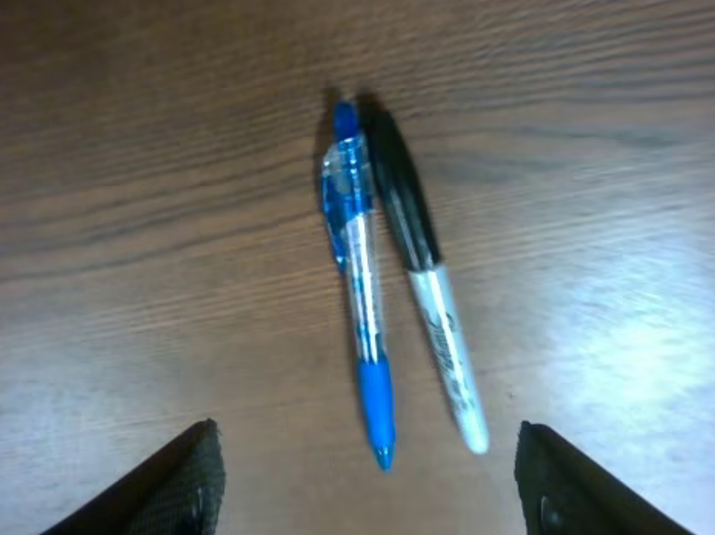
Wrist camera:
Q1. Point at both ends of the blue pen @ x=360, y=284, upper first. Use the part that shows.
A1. x=334, y=102 and x=388, y=470

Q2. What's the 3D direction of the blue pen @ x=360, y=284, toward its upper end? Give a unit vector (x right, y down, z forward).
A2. [-0.13, -0.91, -0.38]

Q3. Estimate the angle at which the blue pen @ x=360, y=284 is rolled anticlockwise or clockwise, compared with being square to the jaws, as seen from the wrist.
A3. 7° anticlockwise

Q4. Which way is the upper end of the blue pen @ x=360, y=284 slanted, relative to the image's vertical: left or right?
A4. left

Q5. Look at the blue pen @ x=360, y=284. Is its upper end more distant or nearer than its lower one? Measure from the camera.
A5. nearer

